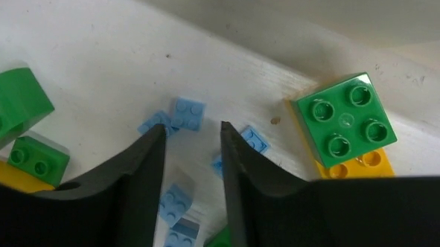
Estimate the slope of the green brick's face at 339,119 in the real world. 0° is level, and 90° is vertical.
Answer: 1 degree
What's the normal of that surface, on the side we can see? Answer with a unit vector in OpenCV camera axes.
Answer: [-0.08, 0.10, -0.99]
